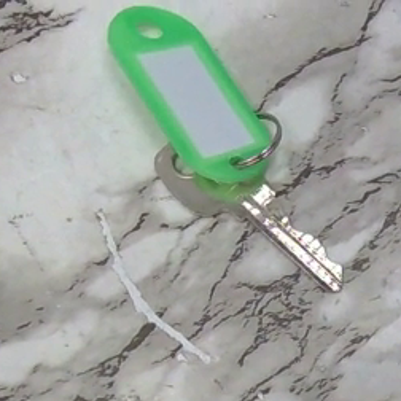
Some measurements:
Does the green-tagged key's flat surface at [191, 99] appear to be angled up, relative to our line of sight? Yep.
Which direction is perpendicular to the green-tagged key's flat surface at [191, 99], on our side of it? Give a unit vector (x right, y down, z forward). x=0.04, y=-0.53, z=-0.85
